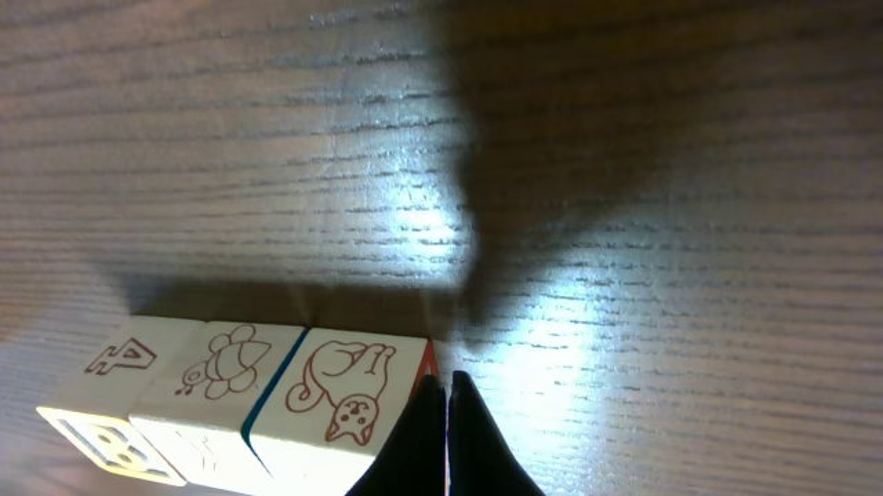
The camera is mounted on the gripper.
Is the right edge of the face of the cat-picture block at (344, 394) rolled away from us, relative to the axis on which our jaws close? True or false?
False
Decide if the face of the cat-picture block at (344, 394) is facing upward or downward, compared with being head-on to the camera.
Up
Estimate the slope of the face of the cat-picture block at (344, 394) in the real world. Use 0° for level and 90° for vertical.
86 deg
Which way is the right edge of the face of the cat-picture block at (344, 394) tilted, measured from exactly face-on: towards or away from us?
Towards
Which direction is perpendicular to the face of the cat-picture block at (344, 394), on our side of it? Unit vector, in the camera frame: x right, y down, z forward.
(-0.14, -0.76, -0.63)
